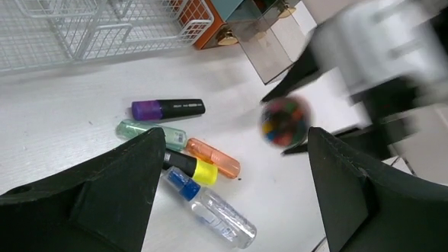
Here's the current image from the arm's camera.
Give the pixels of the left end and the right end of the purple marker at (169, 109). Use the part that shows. (132, 111) and (205, 107)
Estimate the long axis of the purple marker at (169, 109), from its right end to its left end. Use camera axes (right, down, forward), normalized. x=-0.74, y=0.09, z=-0.66
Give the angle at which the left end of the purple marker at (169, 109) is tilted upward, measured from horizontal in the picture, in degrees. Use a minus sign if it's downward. -4
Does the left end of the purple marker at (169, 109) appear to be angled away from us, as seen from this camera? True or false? false
